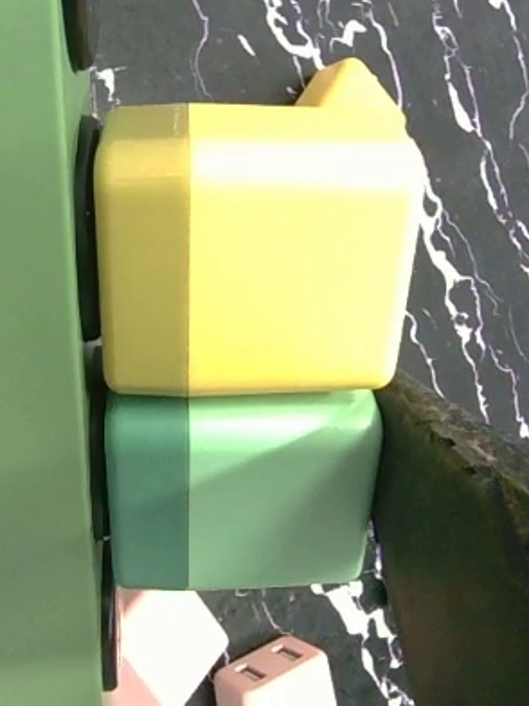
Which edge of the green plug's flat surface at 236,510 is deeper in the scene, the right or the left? the right edge
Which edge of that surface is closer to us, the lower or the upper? the upper edge
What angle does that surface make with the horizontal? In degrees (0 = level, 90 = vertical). 40°
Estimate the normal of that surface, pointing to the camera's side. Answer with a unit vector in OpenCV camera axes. (0.15, 0.51, -0.85)
